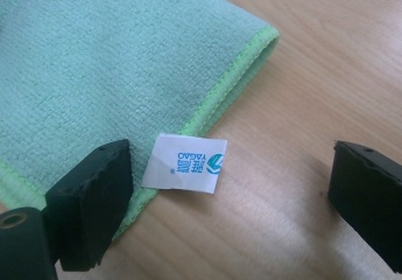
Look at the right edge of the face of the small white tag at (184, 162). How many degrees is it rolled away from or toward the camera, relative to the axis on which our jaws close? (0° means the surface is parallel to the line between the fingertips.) 9 degrees toward
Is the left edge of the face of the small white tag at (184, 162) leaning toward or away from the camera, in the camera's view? away
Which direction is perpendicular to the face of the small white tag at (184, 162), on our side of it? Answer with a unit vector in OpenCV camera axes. (-0.18, -0.17, -0.97)
